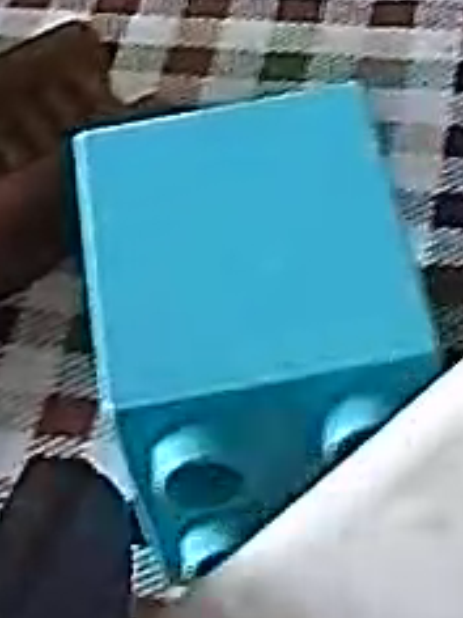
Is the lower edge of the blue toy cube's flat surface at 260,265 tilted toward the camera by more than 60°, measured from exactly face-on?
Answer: No.
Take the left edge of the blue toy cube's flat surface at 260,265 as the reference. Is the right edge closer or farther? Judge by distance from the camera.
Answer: Closer.
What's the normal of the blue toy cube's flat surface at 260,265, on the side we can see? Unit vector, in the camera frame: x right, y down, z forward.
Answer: x=-0.14, y=-0.64, z=-0.75
